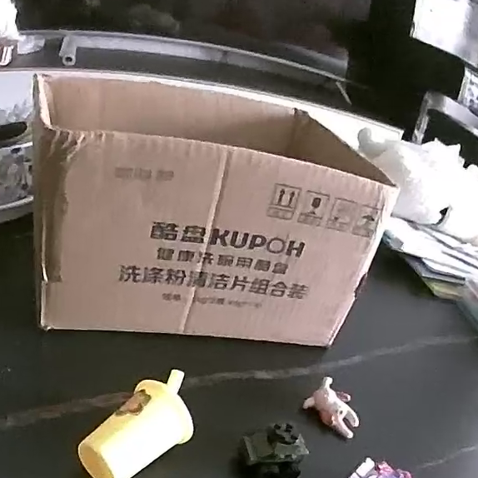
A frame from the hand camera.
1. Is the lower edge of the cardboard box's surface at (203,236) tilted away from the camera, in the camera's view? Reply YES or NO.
YES
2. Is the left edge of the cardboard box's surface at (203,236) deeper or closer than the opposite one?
Closer.
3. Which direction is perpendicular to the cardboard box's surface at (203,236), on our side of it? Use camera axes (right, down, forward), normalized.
[0.27, 0.53, -0.80]
